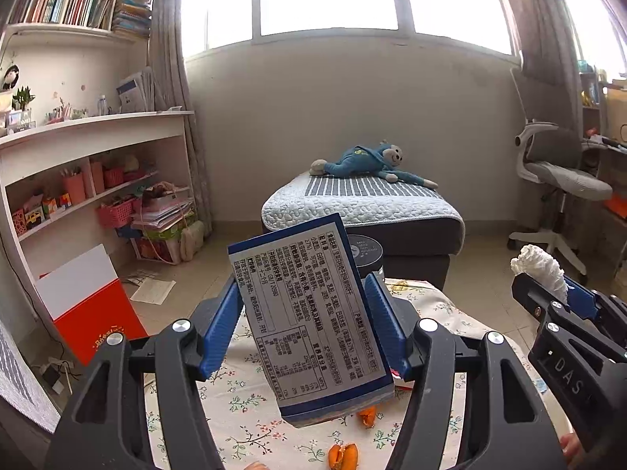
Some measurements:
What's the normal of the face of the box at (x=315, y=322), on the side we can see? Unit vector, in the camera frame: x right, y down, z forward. x=0.03, y=-0.24, z=-0.97
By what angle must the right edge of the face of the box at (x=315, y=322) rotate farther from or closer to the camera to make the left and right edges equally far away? turn it closer to the camera by 2°
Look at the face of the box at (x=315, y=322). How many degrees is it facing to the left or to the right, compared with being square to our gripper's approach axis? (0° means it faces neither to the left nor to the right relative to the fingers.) left by 1°
